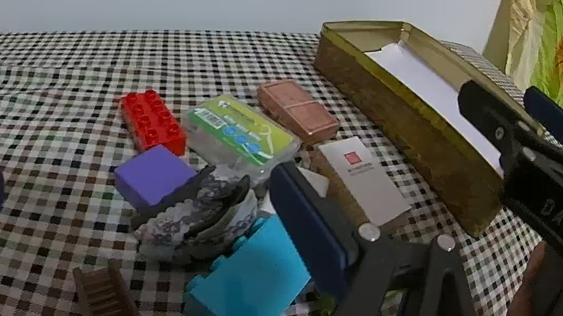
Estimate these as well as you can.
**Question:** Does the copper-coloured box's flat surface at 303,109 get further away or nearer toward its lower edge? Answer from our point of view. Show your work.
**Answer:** Normal (right, down, forward): [0.26, -0.69, -0.68]
Result: Nearer.

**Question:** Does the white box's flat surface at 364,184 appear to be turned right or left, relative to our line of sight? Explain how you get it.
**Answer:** Normal (right, down, forward): [0.23, -0.71, -0.66]
Result: Right.

